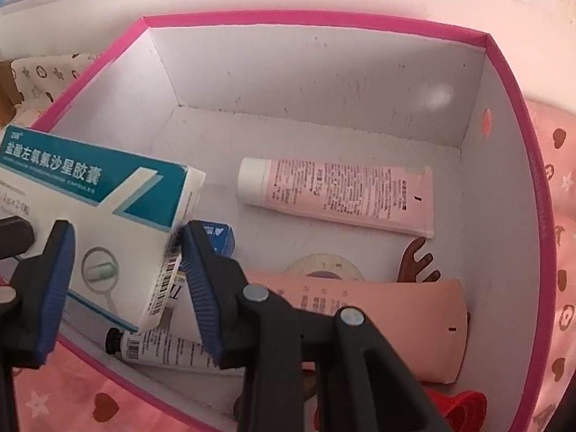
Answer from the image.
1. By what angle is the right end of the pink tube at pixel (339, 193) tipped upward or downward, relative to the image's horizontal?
8° down
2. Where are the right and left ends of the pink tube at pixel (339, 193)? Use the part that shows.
(438, 206) and (237, 179)
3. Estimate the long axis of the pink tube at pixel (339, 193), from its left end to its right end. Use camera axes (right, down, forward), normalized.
x=0.99, y=0.17, z=0.01
